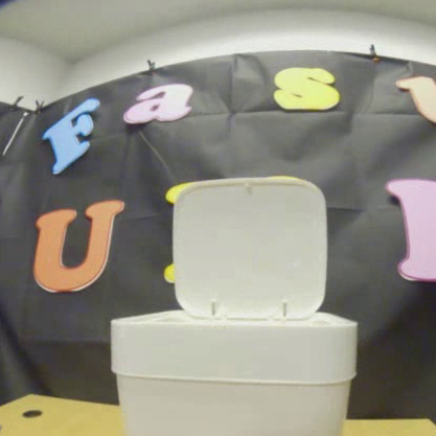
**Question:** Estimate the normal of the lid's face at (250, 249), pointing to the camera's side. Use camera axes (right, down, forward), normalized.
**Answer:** [-0.23, -0.23, -0.95]

